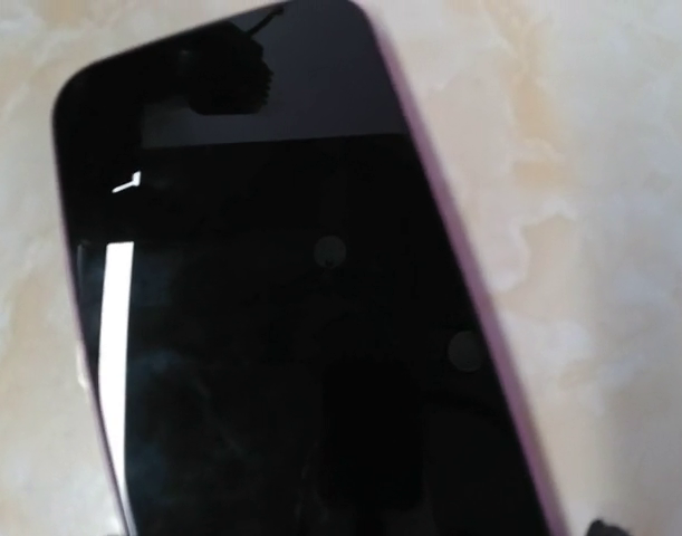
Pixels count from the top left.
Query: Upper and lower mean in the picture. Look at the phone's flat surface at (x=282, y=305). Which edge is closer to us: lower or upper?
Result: The lower edge
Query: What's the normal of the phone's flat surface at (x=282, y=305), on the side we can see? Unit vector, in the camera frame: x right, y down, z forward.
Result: (-0.05, -0.22, -0.98)
